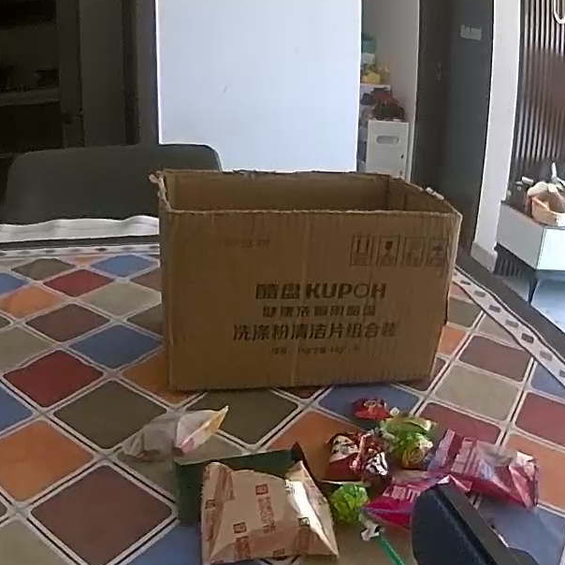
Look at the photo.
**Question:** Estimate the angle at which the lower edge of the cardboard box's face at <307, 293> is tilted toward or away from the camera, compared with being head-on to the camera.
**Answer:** Away by 25°.

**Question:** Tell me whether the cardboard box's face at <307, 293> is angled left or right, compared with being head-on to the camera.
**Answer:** Right.

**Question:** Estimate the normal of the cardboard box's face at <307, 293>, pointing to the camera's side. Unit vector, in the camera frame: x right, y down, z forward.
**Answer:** (0.19, 0.40, -0.90)

